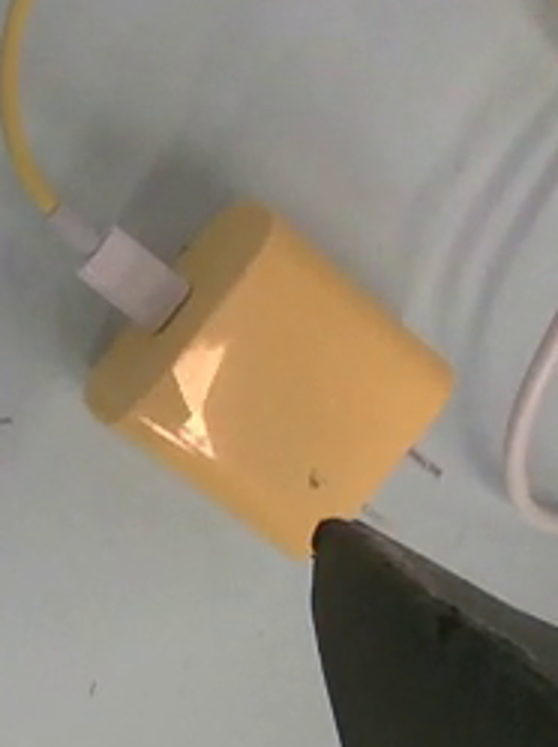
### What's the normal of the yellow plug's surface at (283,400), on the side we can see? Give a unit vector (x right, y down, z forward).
(0.37, 0.25, -0.90)

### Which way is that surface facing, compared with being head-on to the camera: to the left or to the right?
right

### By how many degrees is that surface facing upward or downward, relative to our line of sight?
17 degrees down

